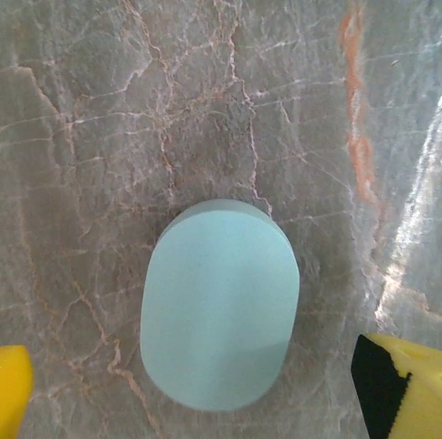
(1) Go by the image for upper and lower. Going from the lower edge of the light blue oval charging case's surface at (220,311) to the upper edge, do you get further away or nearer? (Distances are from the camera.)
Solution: nearer
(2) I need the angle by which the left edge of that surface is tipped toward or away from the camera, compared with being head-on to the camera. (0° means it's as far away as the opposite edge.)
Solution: 0°
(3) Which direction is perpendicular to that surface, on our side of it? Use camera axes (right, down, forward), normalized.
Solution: x=0.00, y=0.23, z=-0.97
